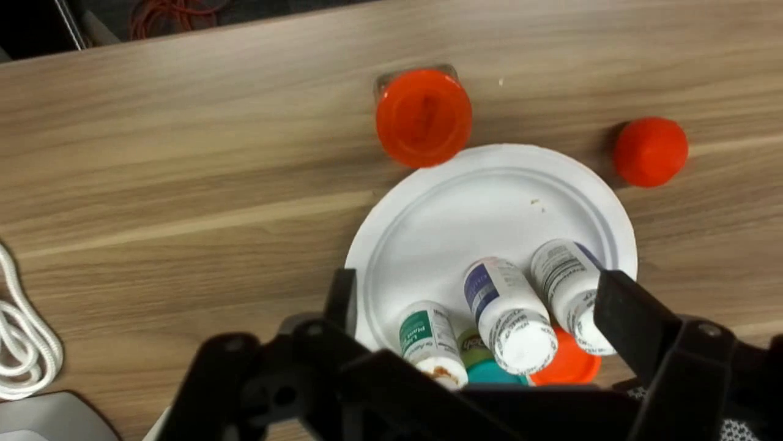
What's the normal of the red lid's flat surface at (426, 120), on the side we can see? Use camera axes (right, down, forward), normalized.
x=0.01, y=0.34, z=-0.94
